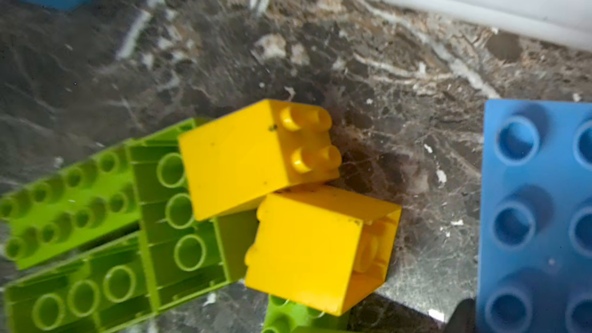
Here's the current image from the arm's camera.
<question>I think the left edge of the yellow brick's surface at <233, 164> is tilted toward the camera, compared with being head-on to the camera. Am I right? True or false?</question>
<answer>false</answer>
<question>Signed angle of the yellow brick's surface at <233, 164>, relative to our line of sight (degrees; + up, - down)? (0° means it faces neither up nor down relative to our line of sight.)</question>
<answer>-3</answer>
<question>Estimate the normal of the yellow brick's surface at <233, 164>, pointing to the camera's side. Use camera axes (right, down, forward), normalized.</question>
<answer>x=-0.61, y=0.05, z=-0.79</answer>
